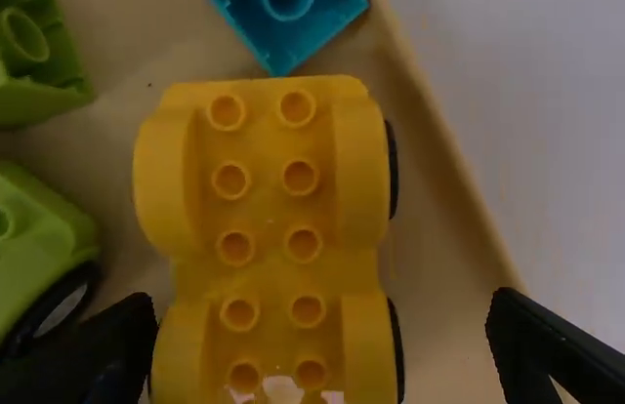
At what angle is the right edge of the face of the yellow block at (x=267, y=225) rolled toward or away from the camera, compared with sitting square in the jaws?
1° away from the camera

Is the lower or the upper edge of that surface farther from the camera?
the lower edge

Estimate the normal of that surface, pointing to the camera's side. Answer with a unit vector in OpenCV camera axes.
[-0.01, 0.09, -1.00]

